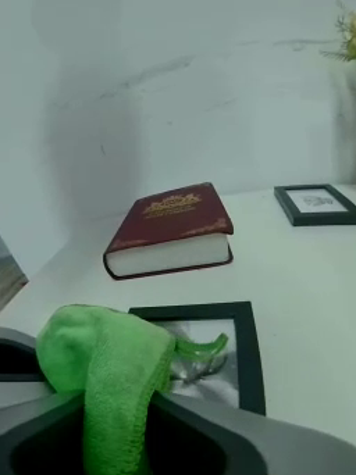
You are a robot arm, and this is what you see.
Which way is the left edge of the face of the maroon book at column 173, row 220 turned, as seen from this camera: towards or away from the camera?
Away from the camera
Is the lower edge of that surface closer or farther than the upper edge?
Closer
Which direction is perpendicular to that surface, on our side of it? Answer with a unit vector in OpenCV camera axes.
(-0.21, -0.87, -0.44)
